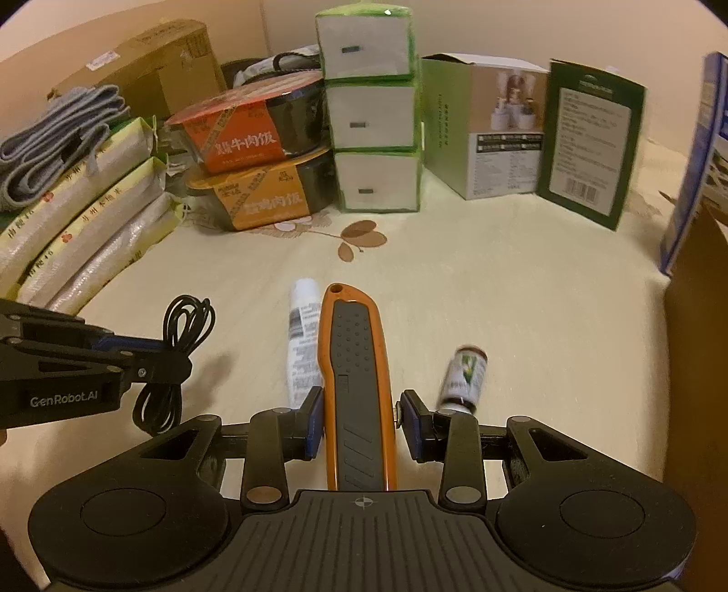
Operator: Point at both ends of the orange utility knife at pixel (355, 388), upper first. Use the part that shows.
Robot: (348, 282) and (363, 492)
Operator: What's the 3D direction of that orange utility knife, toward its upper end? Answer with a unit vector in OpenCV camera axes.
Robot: [-0.07, -0.73, 0.68]
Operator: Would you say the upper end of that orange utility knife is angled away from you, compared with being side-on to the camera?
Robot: Yes
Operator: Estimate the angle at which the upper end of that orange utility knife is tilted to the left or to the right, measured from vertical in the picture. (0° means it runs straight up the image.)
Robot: 4° left
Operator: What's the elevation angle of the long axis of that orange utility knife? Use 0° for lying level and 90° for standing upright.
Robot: 6°
